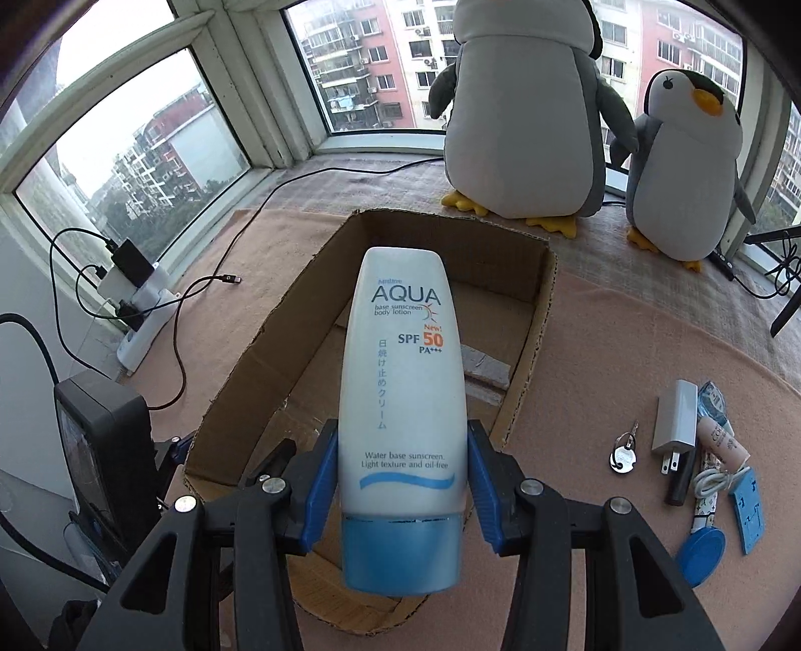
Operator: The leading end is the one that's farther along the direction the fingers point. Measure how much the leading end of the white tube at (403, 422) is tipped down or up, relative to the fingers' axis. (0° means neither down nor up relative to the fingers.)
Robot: 51° up
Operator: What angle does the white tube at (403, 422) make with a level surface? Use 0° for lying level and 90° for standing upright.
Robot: 5°
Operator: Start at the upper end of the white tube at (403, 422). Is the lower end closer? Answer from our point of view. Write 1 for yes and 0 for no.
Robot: 1
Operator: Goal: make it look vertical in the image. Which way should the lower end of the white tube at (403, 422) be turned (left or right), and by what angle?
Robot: 0°
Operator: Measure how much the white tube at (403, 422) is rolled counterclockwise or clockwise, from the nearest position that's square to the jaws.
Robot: 0°
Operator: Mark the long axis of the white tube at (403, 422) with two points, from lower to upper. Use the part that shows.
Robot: (403, 595) and (403, 247)
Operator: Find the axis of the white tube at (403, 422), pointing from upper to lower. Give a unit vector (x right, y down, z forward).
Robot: (0.00, 0.88, -0.47)
